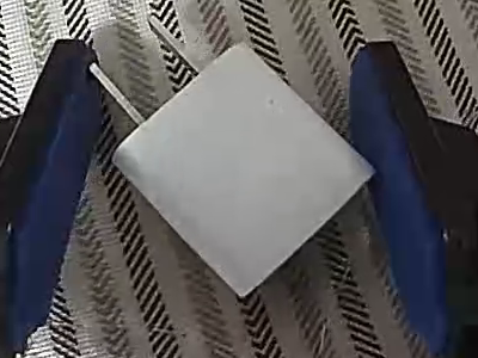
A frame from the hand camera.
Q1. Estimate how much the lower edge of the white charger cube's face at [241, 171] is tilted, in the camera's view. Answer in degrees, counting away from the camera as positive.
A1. -5

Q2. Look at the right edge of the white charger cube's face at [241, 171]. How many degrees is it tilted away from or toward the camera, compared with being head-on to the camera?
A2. 3° away

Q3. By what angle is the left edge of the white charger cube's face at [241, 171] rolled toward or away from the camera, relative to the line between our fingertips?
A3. 1° toward

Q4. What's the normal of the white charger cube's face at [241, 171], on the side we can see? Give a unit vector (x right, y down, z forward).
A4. [0.05, -0.07, -1.00]

